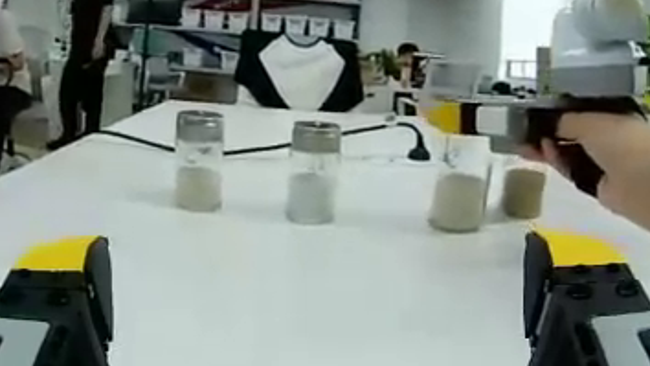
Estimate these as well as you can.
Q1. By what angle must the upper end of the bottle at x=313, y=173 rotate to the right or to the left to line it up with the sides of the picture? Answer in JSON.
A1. {"turn": "left", "degrees": 4}

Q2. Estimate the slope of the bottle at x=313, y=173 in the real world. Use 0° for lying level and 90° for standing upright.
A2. 90°

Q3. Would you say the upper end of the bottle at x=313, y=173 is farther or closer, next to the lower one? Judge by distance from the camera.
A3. Closer

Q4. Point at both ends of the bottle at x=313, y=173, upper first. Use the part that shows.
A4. x=317, y=122 and x=309, y=224

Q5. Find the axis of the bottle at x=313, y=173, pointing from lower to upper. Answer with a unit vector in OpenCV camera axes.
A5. [0.08, -0.95, -0.30]

